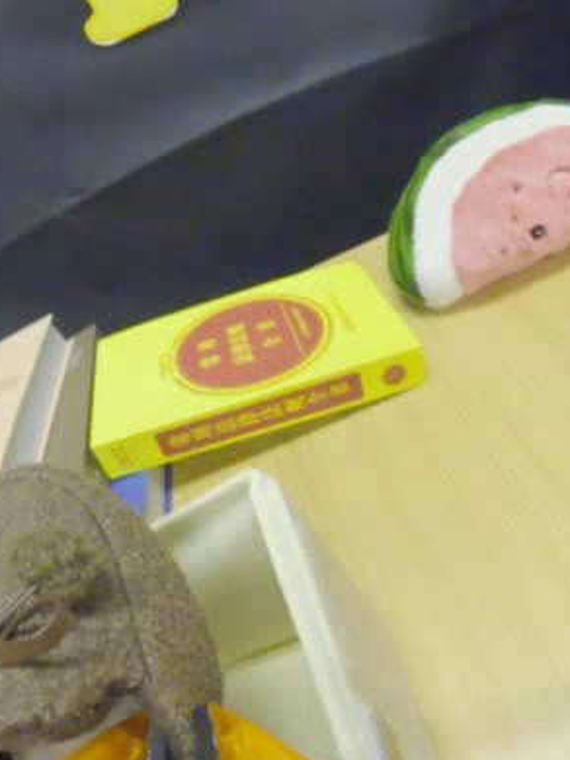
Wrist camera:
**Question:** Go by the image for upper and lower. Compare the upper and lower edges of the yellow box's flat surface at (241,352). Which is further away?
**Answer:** The upper edge

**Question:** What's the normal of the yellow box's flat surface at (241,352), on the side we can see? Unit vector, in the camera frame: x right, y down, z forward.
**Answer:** x=-0.22, y=-0.74, z=-0.63

